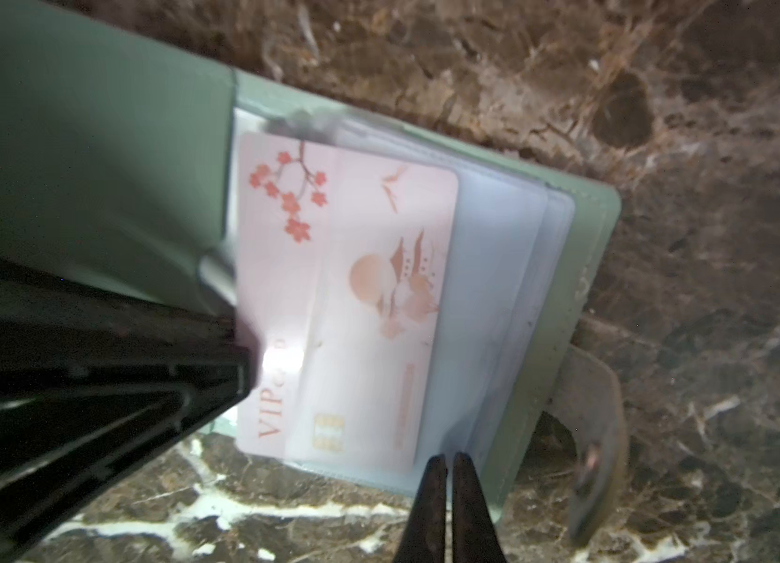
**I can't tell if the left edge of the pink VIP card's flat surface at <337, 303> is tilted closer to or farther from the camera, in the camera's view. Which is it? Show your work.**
Normal (right, down, forward): x=-0.17, y=0.23, z=-0.96
Result: Farther

